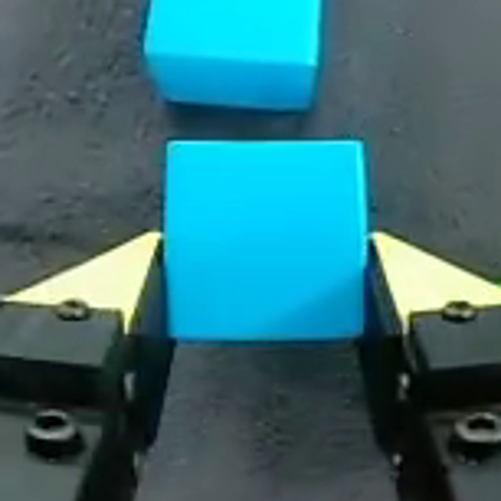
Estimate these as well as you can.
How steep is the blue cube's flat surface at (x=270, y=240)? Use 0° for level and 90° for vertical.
1 deg

